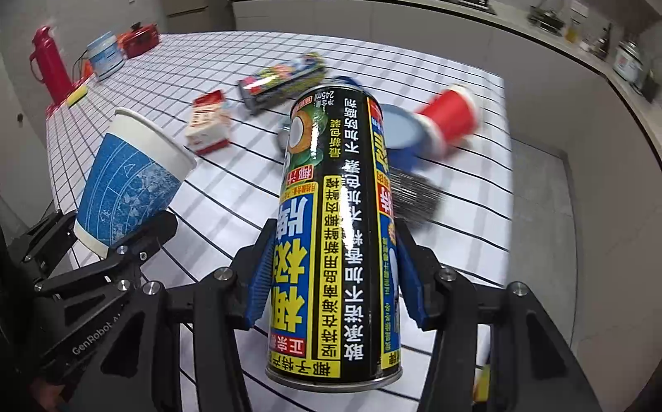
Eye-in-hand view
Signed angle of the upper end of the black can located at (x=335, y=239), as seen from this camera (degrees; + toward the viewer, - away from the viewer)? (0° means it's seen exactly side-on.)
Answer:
-20
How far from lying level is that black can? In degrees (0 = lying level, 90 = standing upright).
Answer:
13°
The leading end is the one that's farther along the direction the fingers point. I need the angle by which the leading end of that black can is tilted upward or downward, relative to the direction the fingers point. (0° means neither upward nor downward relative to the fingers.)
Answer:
upward by 44°
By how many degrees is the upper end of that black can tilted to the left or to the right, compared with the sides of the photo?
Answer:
0°
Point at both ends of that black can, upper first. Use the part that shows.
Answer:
(x=335, y=82) and (x=334, y=392)
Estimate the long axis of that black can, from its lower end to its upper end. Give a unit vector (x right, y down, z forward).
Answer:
[0.01, -0.94, 0.35]
